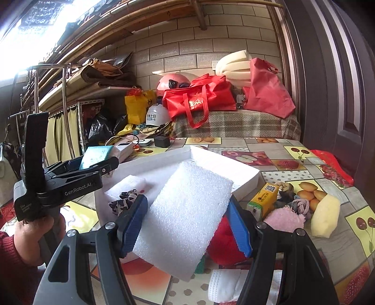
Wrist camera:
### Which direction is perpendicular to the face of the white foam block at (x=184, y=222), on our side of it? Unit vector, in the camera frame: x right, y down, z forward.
[-0.09, -0.51, -0.86]

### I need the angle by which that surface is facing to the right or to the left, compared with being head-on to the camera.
To the left by 7°

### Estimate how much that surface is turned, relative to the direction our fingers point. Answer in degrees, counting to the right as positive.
-8

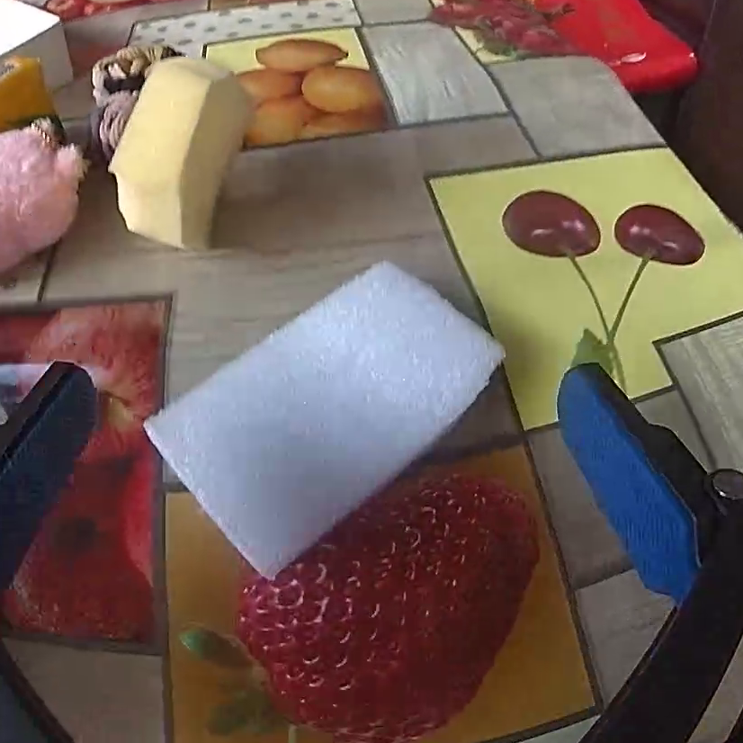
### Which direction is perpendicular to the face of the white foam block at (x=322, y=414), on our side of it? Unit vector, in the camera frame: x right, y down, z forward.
[0.04, -0.48, -0.88]

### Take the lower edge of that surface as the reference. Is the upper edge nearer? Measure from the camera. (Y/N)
N

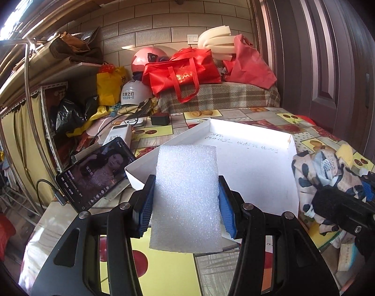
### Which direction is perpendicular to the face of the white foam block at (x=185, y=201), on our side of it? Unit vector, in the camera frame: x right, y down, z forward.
[0.00, -0.53, -0.85]

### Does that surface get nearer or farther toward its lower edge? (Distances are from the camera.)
Nearer

